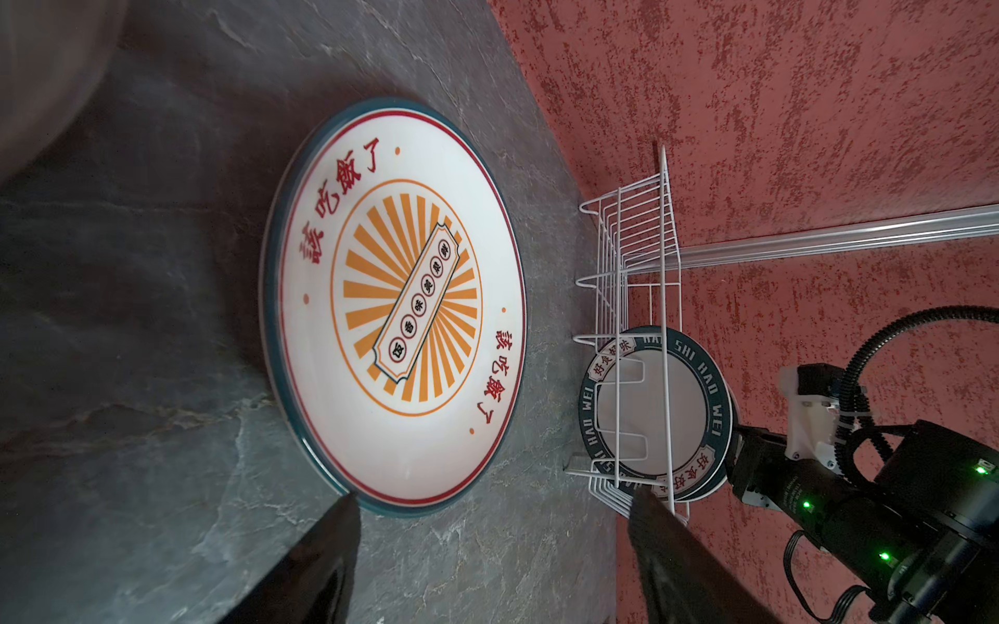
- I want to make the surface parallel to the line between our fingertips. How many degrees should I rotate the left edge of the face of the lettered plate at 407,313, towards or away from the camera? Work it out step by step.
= Normal (right, down, forward): (0.87, -0.06, -0.48)
Line between the fingertips: (1.00, 0.00, 0.02)
Result: Turn it away from the camera by 60 deg.
